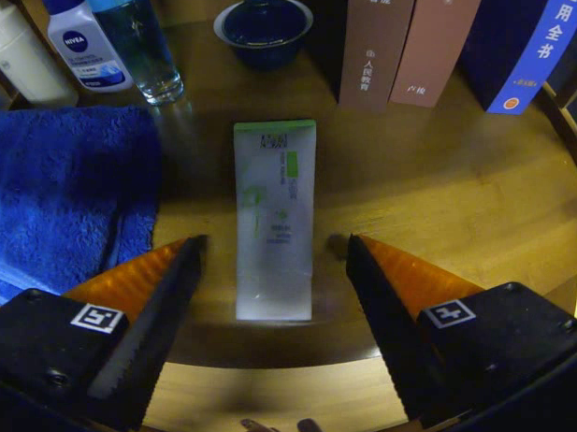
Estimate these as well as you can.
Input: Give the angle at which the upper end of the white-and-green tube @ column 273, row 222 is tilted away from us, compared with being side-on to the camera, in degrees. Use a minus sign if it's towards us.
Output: 16
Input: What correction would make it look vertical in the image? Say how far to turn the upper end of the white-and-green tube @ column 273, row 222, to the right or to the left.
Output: 0 degrees
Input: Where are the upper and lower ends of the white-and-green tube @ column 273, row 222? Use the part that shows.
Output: column 273, row 120 and column 273, row 322
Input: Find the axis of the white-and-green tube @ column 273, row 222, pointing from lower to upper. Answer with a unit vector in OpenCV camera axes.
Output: (-0.02, -0.97, 0.26)
